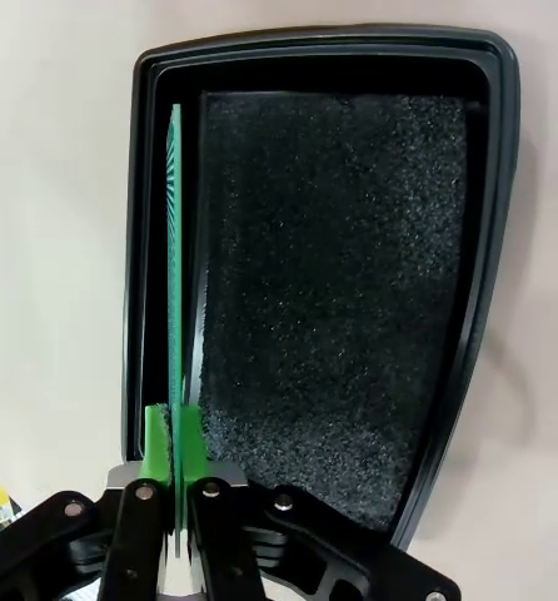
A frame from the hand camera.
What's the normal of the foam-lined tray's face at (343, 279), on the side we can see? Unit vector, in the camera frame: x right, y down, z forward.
(-0.49, 0.14, -0.86)
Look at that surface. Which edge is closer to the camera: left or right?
Right.
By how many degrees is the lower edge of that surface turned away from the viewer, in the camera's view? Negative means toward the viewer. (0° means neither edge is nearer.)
6
